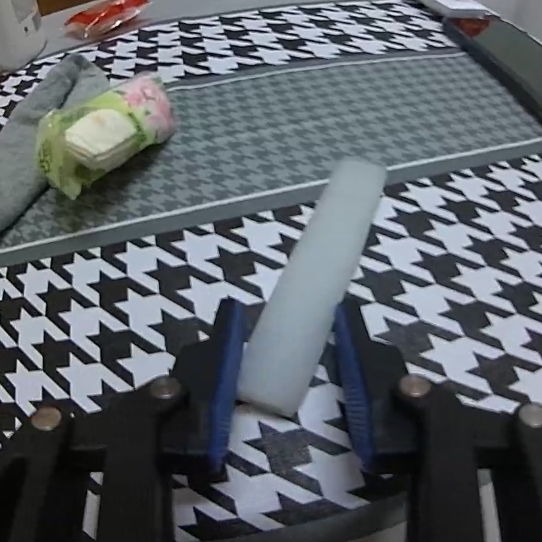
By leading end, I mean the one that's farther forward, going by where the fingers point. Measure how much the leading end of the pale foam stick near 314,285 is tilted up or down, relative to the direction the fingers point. 35 degrees up
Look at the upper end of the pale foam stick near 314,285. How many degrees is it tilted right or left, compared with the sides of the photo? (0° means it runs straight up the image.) 24 degrees right
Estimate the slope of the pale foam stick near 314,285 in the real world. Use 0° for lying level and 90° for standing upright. 2 degrees
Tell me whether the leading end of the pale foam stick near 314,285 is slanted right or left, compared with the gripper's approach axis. Right
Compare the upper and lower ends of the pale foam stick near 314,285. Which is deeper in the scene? The upper end
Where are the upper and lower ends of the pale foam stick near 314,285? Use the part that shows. 368,161 and 257,406
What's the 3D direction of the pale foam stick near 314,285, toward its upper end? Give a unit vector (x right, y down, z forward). x=0.42, y=-0.78, z=0.47
